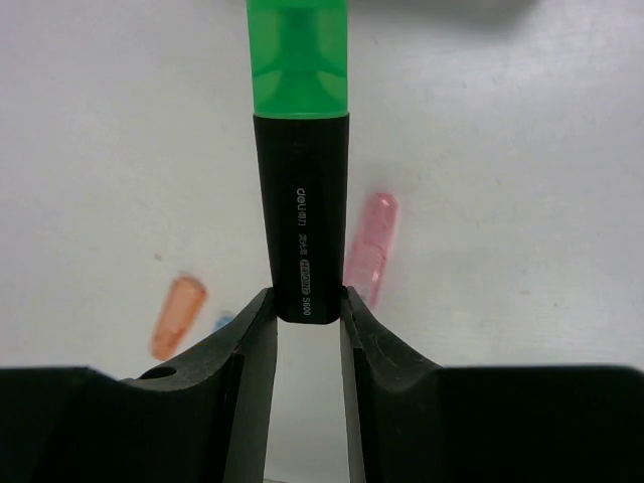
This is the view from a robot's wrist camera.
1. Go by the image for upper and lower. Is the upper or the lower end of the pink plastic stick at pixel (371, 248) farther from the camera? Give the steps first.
Ends: upper (385, 192); lower (357, 304)
Axis, lower to upper (right, down, forward): x=0.21, y=-0.95, z=-0.23
Result: lower
